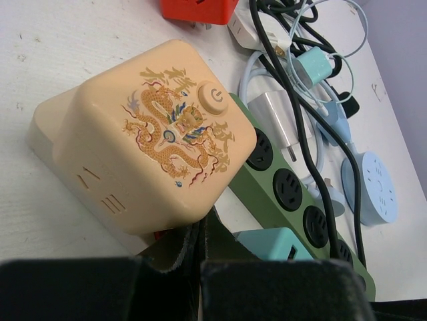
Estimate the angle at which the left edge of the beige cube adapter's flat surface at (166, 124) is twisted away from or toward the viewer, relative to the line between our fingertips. 31 deg toward the viewer.
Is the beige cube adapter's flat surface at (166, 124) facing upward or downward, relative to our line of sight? Upward.
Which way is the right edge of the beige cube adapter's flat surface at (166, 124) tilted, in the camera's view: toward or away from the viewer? Away from the viewer.
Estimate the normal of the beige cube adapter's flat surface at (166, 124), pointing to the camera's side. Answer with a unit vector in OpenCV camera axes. (0.52, -0.25, -0.82)
